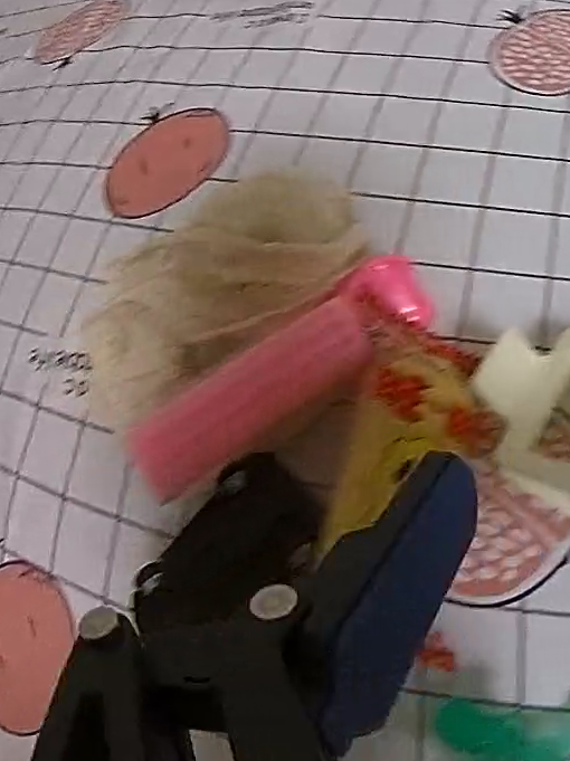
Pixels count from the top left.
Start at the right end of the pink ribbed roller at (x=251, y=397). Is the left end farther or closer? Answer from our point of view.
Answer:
closer
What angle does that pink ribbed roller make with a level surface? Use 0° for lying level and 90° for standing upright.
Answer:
13°
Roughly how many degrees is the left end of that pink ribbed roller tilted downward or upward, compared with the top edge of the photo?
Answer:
downward by 37°
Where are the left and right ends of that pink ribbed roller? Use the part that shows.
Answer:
(x=145, y=479) and (x=361, y=318)
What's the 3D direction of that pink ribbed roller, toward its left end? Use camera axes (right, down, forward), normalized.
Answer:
[-0.80, 0.55, -0.23]
